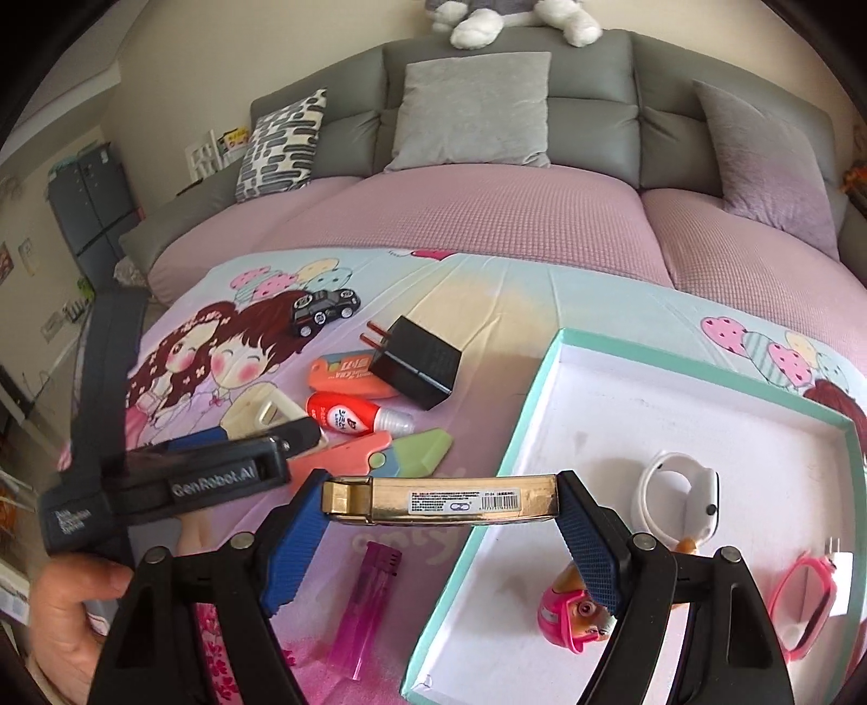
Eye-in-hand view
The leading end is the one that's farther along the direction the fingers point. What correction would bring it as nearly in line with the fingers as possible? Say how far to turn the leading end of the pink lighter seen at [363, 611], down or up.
Turn it down by 37 deg.
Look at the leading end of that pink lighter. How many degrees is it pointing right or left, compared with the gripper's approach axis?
Right by 18 deg.
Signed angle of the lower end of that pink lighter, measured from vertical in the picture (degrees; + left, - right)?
19
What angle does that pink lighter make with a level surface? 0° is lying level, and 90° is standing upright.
0 deg.
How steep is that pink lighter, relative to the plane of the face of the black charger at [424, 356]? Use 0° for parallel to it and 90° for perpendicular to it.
0 deg.
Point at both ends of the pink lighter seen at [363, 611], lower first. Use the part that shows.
[341, 675] and [385, 545]
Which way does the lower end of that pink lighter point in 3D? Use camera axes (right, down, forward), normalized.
(-0.27, 0.70, -0.66)
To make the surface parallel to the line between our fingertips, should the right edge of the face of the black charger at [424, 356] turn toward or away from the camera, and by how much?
Turn it toward the camera by 30 deg.
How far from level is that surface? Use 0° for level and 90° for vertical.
40 deg.
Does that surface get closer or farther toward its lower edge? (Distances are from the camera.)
Closer.
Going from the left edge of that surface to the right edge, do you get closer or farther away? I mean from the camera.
Farther away.
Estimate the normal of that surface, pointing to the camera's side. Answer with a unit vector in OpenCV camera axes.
(0.48, -0.49, -0.72)
